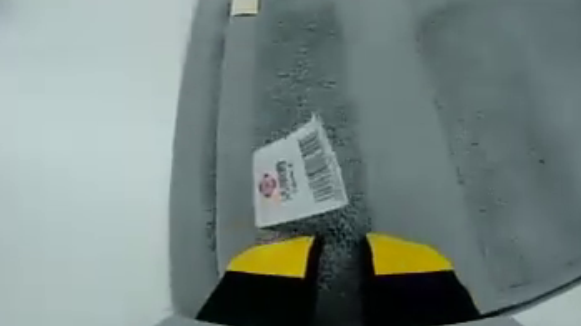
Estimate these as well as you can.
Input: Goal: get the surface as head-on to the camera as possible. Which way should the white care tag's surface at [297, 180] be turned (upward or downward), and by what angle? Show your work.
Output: Normal (right, down, forward): (-0.39, -0.35, -0.85)
Result: Turn it down by 19 degrees.
